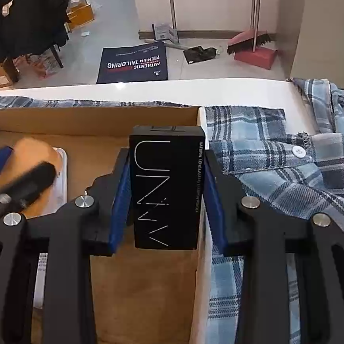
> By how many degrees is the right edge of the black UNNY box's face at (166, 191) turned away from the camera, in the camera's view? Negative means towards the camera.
-2
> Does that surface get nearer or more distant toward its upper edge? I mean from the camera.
Nearer
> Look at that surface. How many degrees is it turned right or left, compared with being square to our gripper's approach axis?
2 deg left
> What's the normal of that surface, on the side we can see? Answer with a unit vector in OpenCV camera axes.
x=-0.01, y=0.42, z=-0.91
